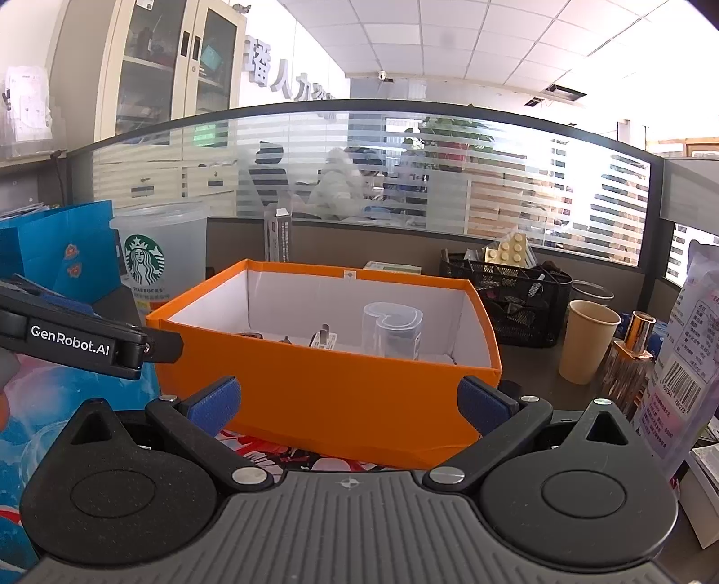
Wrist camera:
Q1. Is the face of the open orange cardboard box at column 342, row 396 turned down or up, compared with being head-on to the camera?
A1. down

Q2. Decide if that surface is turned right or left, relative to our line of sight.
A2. left

